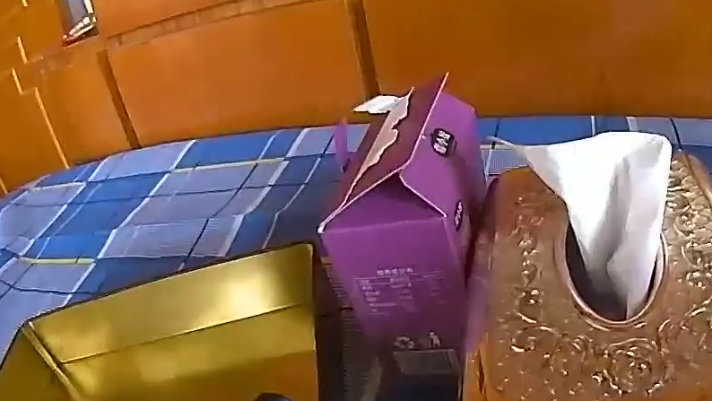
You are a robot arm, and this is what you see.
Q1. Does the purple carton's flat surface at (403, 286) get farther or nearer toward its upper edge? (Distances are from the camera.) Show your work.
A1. Normal (right, down, forward): (-0.22, 0.57, -0.79)
Result: Nearer.

